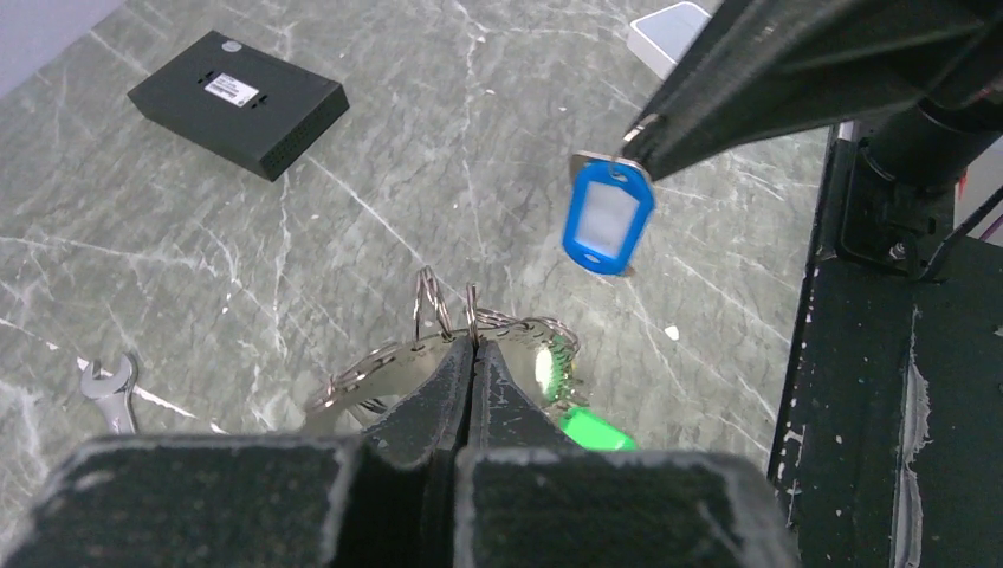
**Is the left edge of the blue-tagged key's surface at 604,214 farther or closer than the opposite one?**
farther

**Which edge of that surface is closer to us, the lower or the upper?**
upper

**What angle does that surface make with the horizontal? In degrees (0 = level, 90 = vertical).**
69°

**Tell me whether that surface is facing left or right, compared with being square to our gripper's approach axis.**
left

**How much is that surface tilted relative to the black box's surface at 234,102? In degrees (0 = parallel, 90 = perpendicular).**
69°

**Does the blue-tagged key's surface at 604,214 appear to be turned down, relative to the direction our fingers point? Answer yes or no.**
no

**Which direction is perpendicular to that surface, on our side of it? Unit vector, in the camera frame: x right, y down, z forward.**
(-0.41, 0.56, -0.71)

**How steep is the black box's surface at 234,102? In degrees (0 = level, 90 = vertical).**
1°

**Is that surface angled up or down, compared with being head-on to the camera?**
up

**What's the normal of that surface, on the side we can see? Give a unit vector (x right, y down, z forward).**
(-0.03, -0.49, -0.87)

